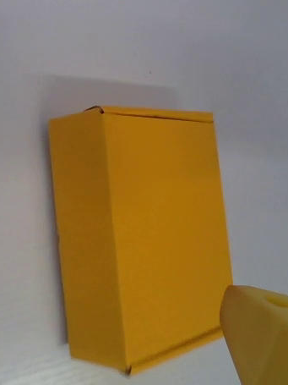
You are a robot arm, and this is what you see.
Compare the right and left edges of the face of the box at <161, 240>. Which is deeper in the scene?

The right edge.

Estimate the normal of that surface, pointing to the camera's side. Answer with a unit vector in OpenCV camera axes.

x=0.70, y=-0.07, z=-0.71

